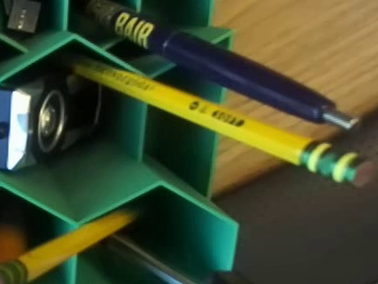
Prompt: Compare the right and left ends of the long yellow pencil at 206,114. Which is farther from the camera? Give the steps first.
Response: Ends: left 65,58; right 370,178
Axis, right to left (right, down, forward): (-0.69, -0.35, 0.64)
Result: left

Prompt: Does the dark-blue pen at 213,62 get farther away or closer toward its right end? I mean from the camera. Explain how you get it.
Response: Ends: right 354,126; left 86,6
Axis, left to right (right, down, forward): (0.66, 0.44, -0.61)
Result: closer

